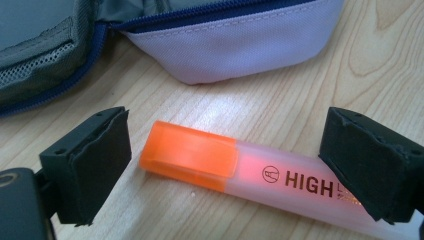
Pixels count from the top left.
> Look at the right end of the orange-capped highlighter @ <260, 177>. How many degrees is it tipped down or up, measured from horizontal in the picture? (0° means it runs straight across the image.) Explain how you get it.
Ends: right <419, 234>; left <147, 137>
Result: down by 20°
